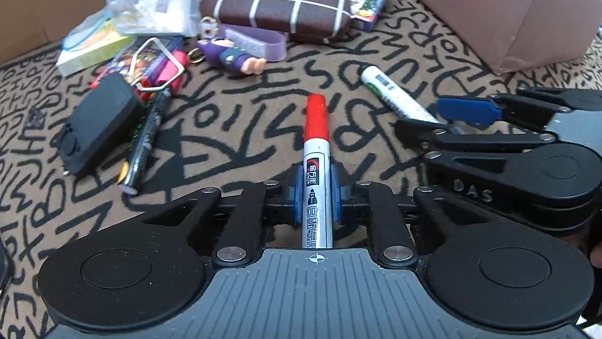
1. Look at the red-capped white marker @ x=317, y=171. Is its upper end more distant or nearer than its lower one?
more distant
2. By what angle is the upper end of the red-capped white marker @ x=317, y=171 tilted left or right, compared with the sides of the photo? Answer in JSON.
{"direction": "none", "degrees": 0}
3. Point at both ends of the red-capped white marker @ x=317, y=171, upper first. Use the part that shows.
x=317, y=93 and x=318, y=248
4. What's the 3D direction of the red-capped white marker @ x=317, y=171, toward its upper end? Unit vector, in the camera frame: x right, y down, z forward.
(0.04, -0.71, 0.70)
